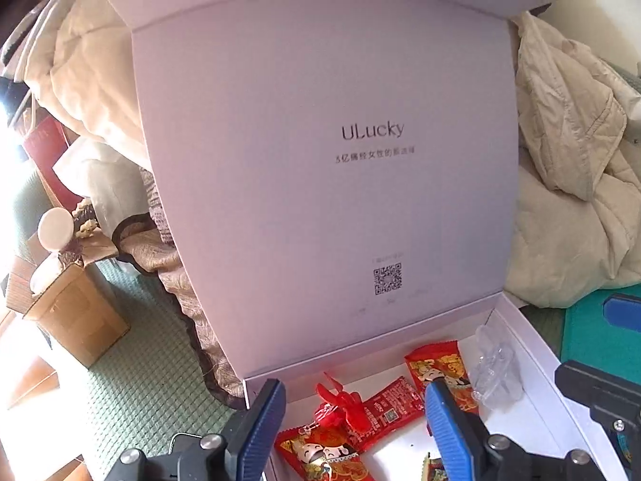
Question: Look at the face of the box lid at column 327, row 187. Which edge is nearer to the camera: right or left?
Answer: left

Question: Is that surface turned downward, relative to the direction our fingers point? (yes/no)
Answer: yes

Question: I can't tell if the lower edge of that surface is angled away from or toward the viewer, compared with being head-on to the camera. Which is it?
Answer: away

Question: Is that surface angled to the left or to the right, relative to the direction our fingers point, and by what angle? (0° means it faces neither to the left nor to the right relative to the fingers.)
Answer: 20° right

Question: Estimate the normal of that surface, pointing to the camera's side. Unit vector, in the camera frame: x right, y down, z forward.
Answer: [0.23, 0.33, -0.91]

